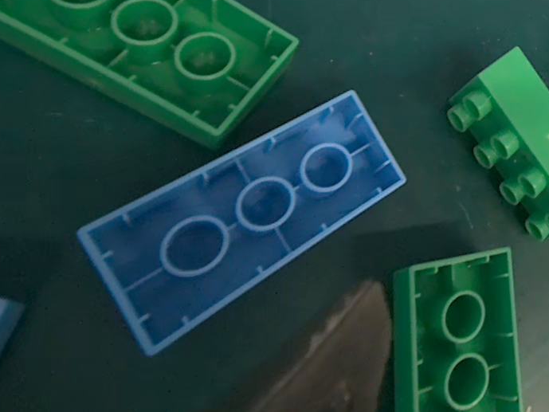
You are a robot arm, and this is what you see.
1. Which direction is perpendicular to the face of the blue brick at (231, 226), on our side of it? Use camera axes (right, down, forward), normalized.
(0.07, -0.26, -0.96)
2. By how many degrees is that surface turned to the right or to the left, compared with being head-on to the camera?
Right by 1 deg.
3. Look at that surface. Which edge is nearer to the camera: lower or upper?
Lower.
